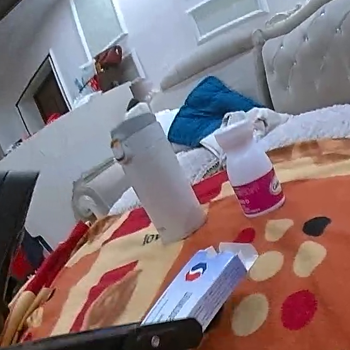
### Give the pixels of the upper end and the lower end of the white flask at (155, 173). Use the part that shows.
(126, 111) and (188, 235)

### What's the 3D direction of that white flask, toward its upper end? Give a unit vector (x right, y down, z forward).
x=-0.47, y=-0.87, z=-0.16

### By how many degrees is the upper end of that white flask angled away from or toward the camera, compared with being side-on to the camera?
toward the camera by 8°

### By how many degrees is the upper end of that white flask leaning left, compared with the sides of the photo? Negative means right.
27

